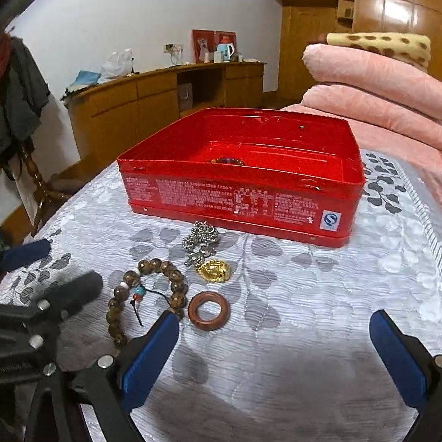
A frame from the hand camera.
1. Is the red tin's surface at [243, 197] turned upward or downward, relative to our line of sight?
downward
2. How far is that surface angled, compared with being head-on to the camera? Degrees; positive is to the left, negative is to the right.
21
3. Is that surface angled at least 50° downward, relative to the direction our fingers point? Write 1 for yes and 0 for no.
0
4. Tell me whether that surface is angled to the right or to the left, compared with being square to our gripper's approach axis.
to the left
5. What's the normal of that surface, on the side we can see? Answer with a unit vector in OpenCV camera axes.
x=-0.37, y=0.60, z=-0.71
